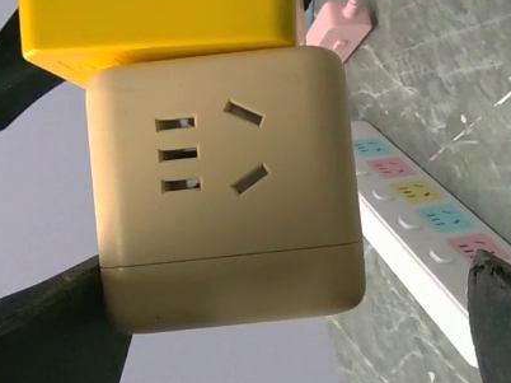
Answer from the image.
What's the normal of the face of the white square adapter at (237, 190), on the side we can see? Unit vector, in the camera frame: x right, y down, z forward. (-0.11, -0.03, -0.99)
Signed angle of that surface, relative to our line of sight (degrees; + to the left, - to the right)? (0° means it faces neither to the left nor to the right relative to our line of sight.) 8
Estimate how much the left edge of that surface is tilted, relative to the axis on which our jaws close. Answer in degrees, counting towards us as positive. 1
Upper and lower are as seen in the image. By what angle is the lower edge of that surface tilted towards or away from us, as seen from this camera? Towards by 2°.
